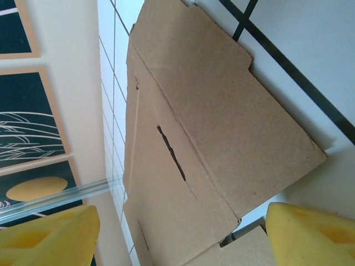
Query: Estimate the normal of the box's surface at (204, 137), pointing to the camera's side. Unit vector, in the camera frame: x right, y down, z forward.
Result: x=-0.89, y=0.21, z=-0.41
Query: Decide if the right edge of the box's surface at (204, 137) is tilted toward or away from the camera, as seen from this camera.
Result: Toward
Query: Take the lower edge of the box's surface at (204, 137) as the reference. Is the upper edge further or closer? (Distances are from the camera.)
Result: Closer
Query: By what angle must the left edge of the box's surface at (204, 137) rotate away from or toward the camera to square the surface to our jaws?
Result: Turn it 62 degrees toward the camera
